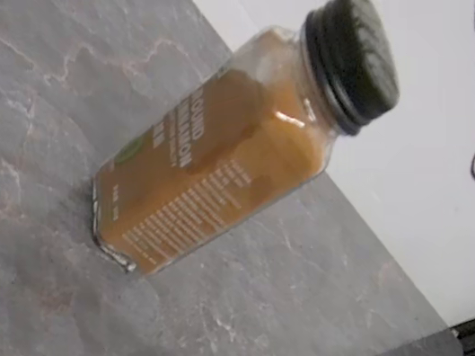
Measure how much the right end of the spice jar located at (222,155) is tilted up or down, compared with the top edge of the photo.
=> 36° up.
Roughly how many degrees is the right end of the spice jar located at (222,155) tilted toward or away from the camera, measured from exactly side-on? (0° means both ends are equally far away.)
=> 16° toward the camera.
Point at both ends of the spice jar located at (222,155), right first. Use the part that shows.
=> (386,35) and (97,247)
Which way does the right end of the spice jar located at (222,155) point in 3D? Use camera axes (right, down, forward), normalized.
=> (0.84, -0.48, -0.26)
